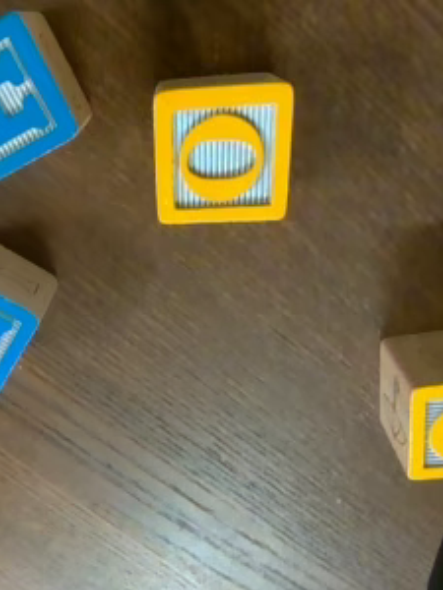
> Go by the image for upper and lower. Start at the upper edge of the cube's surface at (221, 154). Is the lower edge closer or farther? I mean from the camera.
Farther.
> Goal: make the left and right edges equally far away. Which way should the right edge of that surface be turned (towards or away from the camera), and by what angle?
Turn it 4° towards the camera.
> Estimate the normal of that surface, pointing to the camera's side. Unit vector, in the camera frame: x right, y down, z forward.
(0.06, 0.38, -0.92)
